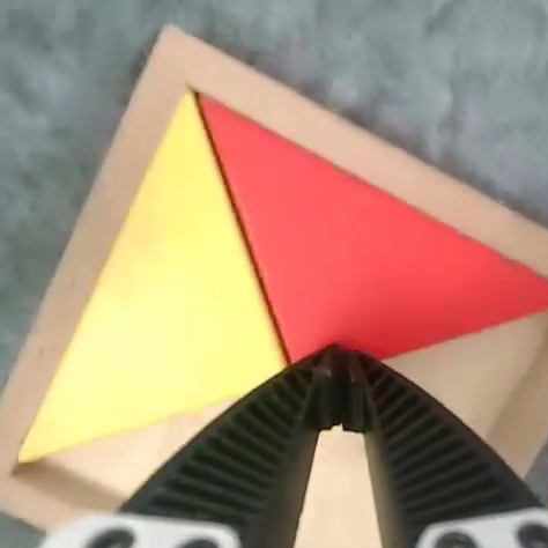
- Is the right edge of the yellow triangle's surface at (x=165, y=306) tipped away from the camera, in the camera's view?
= No.
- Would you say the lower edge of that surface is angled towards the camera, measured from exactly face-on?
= No.
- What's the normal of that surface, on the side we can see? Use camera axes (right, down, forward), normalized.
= [-0.20, 0.18, -0.96]
